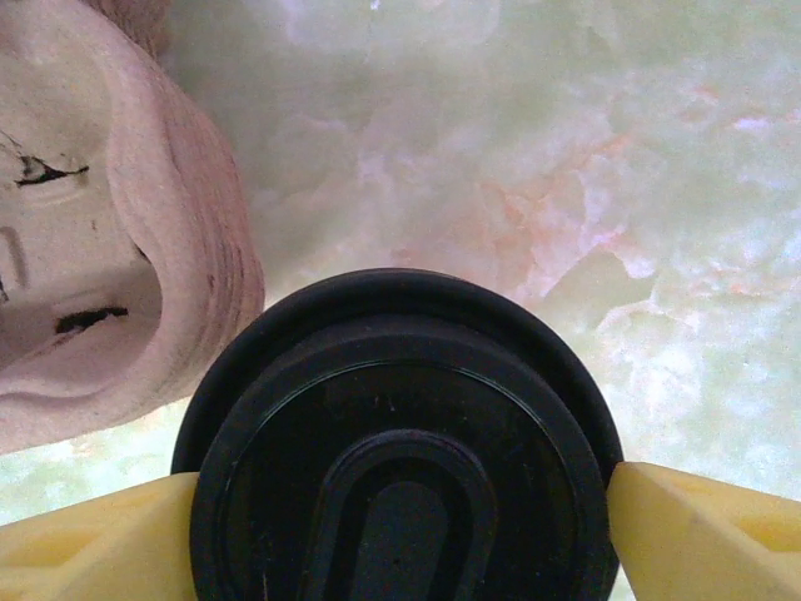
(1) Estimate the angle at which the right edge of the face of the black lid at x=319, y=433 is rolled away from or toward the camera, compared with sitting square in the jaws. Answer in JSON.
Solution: {"direction": "away", "degrees": 2}
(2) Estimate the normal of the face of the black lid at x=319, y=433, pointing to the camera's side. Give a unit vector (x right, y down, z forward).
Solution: x=0.02, y=0.01, z=-1.00
